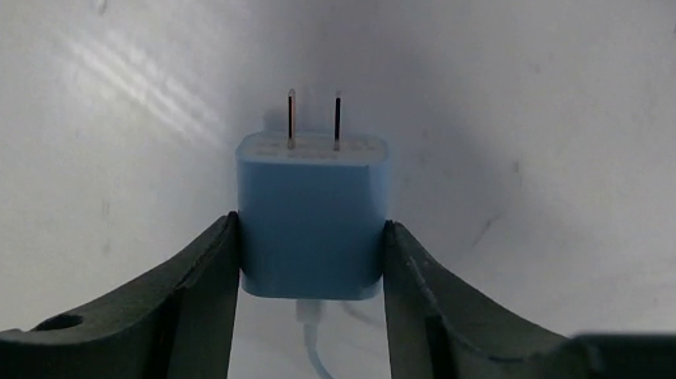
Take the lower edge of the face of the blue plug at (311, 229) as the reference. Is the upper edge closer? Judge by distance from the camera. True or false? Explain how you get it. Normal (right, down, forward): (0.01, 0.40, -0.92)
Result: True.
